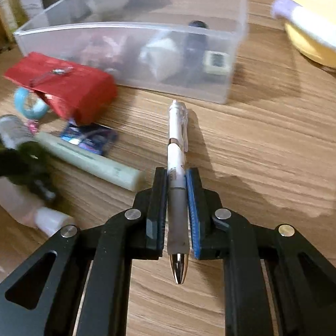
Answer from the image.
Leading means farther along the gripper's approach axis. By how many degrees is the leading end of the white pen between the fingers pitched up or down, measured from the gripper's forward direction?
up by 27°

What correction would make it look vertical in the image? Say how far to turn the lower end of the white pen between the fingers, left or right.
0°

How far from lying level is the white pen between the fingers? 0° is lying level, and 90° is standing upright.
10°

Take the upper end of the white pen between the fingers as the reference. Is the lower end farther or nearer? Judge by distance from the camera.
nearer

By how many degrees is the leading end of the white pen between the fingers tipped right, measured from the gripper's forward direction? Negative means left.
0

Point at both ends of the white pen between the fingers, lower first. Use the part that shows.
x=178, y=284 and x=176, y=100

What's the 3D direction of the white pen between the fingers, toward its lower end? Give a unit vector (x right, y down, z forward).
[-0.02, 0.81, -0.59]

